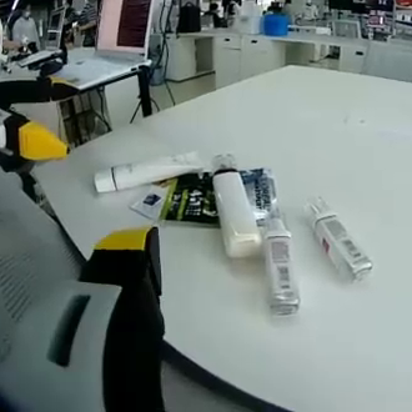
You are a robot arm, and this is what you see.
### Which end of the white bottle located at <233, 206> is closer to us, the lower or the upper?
lower

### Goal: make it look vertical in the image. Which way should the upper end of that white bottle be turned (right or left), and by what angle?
turn it right by 14°

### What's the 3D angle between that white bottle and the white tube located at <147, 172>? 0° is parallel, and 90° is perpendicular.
71°

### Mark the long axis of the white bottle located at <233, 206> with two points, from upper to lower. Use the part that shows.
<221, 155> and <247, 256>

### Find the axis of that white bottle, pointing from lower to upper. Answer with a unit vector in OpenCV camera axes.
[-0.07, -0.68, 0.73]

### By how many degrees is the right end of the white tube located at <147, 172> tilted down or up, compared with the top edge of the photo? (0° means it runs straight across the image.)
up by 13°

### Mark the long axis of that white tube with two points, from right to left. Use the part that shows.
<201, 159> and <94, 183>

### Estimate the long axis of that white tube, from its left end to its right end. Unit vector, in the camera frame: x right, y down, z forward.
[0.92, -0.31, 0.24]

